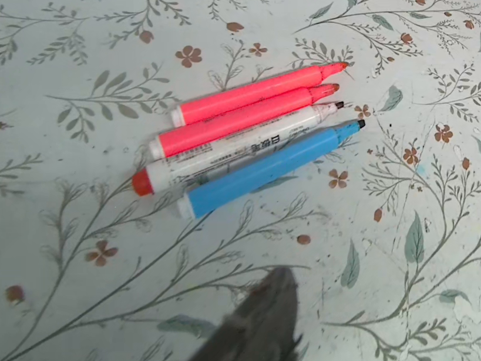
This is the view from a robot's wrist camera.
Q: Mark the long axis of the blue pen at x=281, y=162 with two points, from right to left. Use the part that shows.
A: x=364, y=120 and x=180, y=213
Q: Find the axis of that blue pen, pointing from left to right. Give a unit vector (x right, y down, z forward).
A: x=0.90, y=-0.41, z=0.14
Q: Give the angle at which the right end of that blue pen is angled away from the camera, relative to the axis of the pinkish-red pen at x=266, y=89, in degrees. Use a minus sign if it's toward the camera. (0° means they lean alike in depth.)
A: 1
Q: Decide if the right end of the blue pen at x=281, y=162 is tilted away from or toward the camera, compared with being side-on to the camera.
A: away
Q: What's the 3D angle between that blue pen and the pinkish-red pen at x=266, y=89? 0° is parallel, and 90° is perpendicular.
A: 4°
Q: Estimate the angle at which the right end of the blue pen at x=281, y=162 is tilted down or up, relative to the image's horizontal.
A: up by 27°
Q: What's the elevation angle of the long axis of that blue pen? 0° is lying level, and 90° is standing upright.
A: 0°
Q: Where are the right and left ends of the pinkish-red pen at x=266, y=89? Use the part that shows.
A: x=347, y=65 and x=172, y=117
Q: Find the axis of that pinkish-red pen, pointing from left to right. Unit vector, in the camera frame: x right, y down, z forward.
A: x=0.93, y=-0.34, z=0.12
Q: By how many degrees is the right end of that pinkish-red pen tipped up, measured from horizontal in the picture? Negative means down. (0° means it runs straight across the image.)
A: 17
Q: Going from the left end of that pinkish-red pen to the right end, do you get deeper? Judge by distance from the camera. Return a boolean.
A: true
